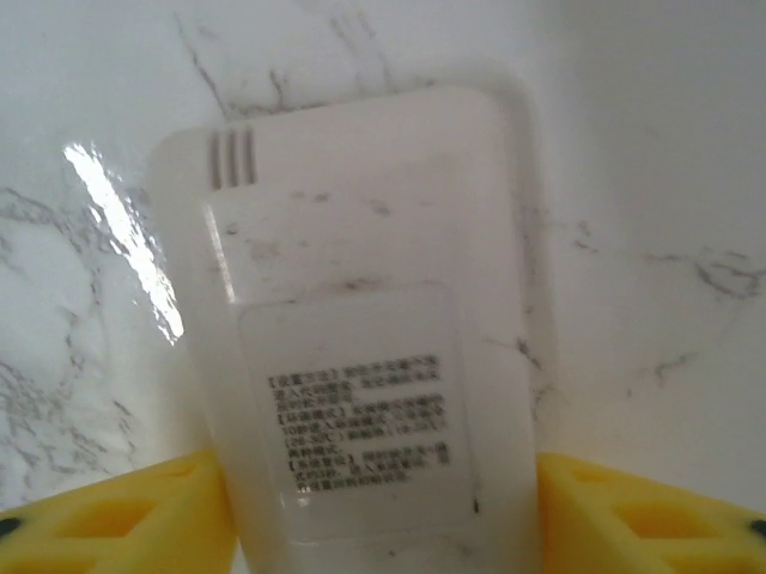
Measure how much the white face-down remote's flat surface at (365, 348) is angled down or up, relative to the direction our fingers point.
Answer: up by 11°
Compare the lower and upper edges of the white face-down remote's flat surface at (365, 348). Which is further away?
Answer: lower
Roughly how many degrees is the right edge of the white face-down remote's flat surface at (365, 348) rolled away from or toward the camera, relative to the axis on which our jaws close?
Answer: away by 2°
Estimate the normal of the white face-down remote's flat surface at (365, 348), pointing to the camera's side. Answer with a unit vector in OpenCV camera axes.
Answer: (0.03, 0.23, -0.97)
